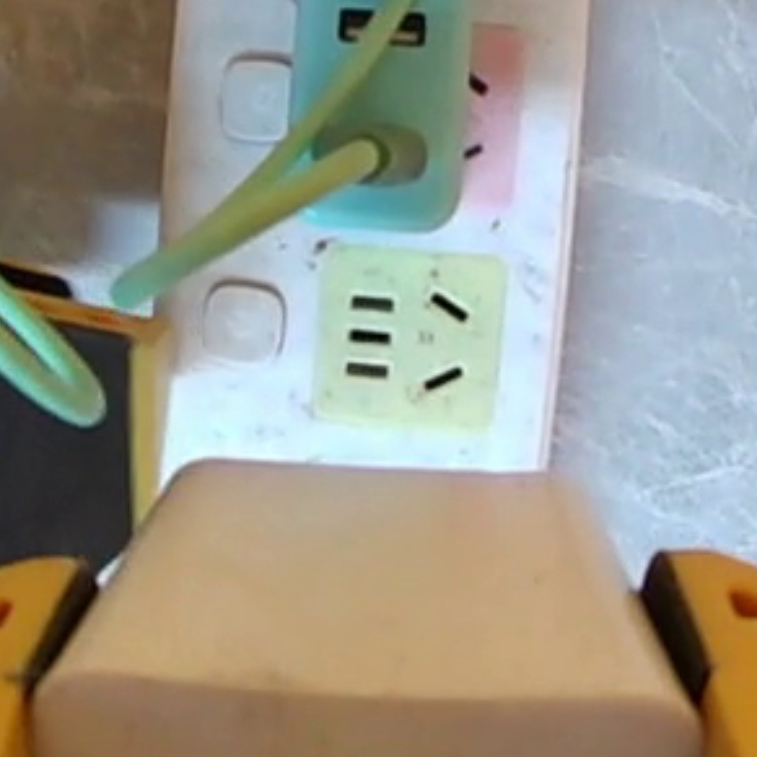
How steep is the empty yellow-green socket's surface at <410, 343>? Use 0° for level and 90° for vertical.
6 degrees
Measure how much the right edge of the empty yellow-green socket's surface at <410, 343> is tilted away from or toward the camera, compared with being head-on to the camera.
Toward by 7 degrees
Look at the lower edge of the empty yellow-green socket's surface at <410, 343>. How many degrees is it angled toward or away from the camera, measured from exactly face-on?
Away by 8 degrees
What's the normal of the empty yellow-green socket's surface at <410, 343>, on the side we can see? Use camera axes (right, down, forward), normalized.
x=-0.14, y=0.18, z=-0.97
